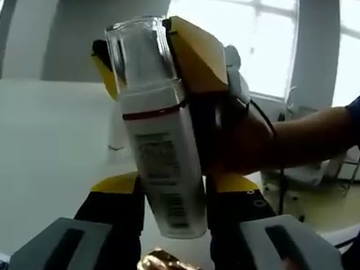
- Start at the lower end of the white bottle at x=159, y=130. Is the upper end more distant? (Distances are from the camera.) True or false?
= false
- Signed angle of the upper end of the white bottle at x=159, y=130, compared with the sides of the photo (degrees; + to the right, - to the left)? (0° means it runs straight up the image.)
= -14
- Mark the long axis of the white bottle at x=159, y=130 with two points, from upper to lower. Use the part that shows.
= x=134, y=19 and x=189, y=239
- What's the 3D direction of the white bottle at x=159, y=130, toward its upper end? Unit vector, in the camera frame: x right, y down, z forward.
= [-0.20, -0.92, -0.34]
